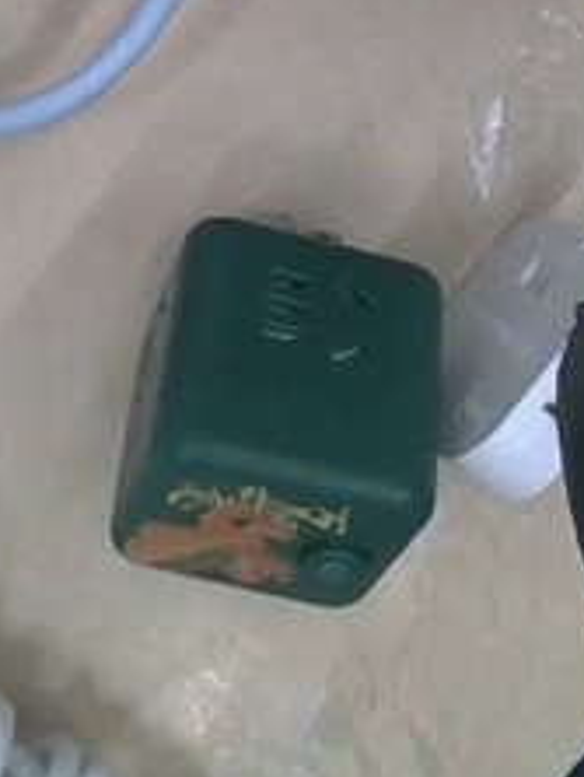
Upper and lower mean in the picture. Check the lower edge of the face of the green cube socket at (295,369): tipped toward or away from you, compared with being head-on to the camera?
toward
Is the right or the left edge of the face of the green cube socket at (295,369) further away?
right
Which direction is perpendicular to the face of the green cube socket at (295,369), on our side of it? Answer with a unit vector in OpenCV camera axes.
x=0.28, y=-0.44, z=-0.85
